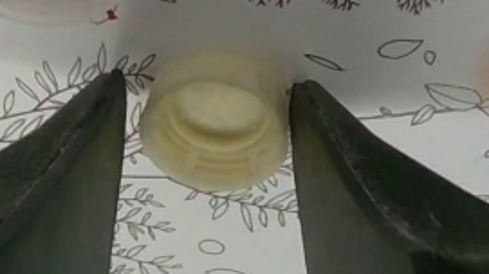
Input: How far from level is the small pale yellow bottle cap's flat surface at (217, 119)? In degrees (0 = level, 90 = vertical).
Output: 18°
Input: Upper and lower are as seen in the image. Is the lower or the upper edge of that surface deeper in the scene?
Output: lower
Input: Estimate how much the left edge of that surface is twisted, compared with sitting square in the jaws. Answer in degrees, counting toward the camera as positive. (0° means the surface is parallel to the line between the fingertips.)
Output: -4
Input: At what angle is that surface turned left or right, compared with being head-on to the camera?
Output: left by 5°
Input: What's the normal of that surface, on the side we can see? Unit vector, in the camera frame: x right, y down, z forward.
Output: (-0.04, 0.42, -0.91)
